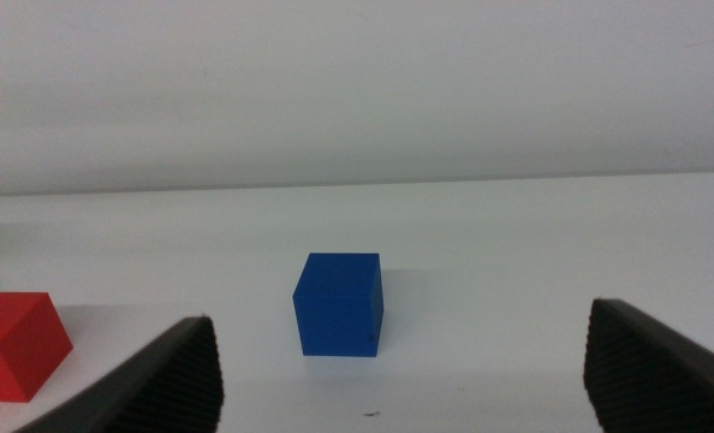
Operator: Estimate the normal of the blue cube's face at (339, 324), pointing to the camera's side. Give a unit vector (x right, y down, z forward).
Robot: x=-0.15, y=0.52, z=-0.84
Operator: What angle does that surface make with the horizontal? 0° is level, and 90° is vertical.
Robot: 88°
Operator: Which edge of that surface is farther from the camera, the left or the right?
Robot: Left
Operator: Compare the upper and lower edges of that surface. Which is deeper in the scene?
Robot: Lower
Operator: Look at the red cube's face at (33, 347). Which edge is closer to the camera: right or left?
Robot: Left
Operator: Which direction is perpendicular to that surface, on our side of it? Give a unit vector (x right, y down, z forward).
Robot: x=0.99, y=-0.01, z=-0.14
